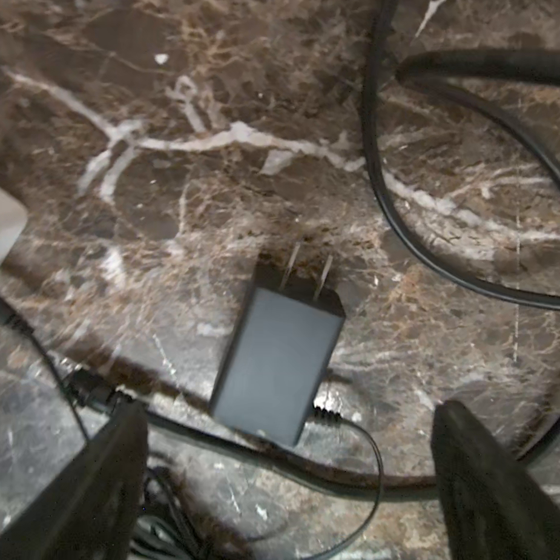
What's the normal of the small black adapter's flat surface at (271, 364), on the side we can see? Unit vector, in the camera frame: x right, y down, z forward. x=0.00, y=0.30, z=-0.95
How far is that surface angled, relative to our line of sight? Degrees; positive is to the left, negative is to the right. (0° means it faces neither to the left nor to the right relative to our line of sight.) 1
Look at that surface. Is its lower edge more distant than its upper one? yep
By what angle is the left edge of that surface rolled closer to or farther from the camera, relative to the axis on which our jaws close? 1 degree closer
